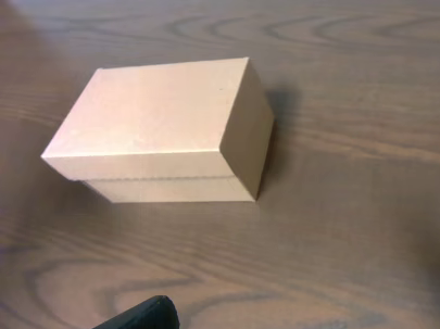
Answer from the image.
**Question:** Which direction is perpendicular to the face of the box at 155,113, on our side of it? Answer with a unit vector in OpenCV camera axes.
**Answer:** x=-0.41, y=-0.59, z=-0.70

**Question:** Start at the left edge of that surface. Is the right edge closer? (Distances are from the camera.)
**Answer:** Yes.

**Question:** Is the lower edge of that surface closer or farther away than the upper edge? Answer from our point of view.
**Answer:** Closer.

